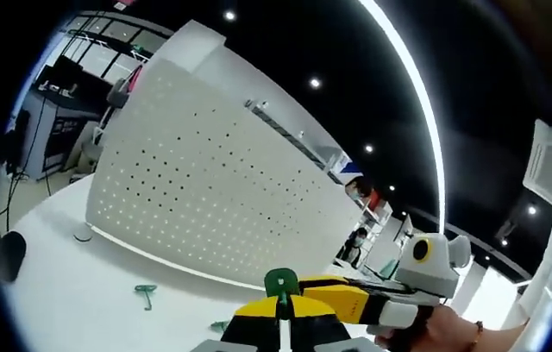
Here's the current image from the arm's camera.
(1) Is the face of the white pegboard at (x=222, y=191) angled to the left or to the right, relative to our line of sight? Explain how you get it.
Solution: Normal (right, down, forward): [0.43, 0.20, -0.88]
Result: right
